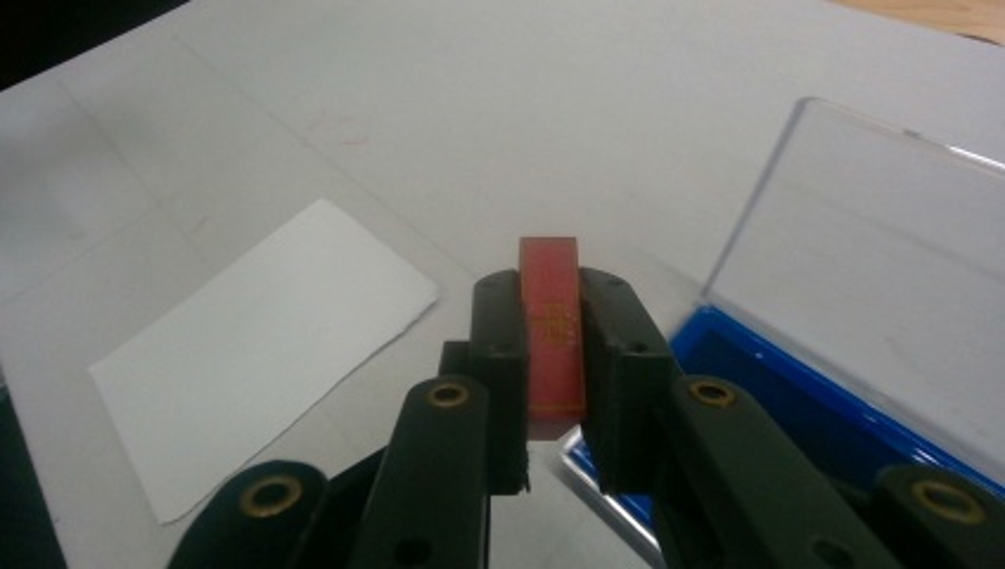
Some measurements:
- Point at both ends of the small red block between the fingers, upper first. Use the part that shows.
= (547, 236) and (562, 439)
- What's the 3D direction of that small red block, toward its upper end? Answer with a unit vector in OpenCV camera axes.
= (-0.02, -0.89, 0.46)
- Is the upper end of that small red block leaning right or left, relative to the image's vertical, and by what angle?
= Left by 4 degrees
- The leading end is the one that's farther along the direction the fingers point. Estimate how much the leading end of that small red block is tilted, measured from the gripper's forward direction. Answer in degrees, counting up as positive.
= 44
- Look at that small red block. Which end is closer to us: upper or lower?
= Lower
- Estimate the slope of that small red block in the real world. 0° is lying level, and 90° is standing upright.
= 7 degrees
